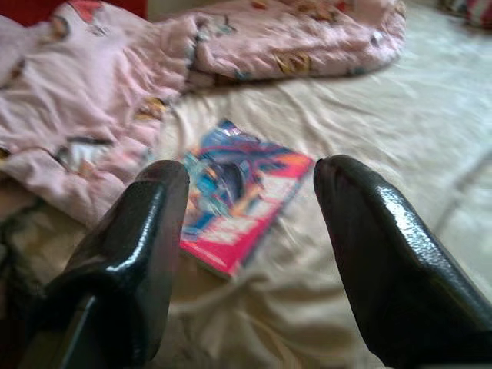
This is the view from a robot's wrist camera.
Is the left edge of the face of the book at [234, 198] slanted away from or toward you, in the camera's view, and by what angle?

Toward by 5°.

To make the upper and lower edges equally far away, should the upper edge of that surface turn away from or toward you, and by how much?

Turn it toward me by 43°.

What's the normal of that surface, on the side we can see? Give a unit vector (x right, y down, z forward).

x=0.09, y=-0.72, z=-0.69

